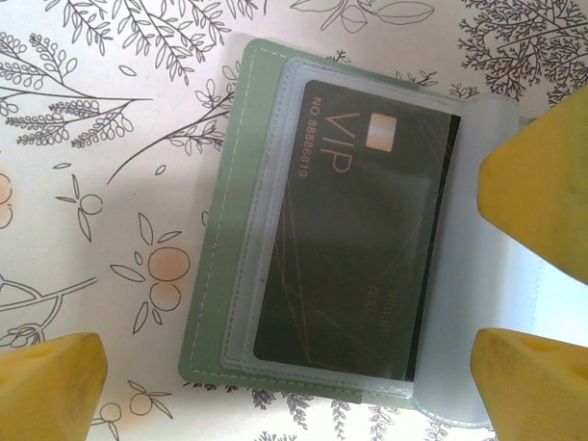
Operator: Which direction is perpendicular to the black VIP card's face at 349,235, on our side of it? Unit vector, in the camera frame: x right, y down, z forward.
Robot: x=0.09, y=-0.01, z=-1.00
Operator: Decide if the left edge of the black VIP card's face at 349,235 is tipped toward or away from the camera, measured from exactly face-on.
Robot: Toward the camera.
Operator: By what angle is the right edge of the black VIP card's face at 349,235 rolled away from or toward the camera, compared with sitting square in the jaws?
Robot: Away from the camera by 4 deg.
